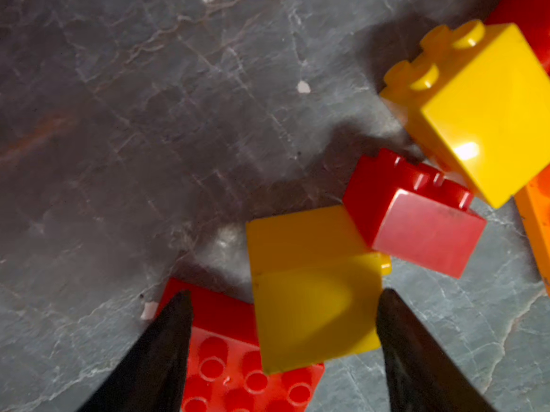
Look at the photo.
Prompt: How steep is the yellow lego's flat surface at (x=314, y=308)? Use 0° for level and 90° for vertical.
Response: 8°

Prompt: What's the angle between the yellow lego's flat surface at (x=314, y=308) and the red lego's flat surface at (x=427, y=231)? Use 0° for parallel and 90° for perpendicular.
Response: 7°

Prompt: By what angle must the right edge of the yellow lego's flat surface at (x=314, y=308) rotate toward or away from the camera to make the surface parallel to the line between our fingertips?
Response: Turn it toward the camera by 4°

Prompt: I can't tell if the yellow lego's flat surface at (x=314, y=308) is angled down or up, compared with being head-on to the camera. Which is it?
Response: Down

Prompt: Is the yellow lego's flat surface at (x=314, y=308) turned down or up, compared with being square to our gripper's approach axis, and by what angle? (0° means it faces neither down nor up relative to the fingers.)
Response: Up by 22°

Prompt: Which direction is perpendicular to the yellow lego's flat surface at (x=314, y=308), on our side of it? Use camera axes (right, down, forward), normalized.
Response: x=0.05, y=0.30, z=-0.95

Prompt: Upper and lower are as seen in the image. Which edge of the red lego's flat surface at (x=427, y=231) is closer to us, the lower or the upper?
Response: The upper edge

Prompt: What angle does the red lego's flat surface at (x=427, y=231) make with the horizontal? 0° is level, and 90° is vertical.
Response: 3°

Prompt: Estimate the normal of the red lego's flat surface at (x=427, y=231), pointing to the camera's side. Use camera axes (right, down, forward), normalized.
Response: x=0.00, y=0.41, z=-0.91

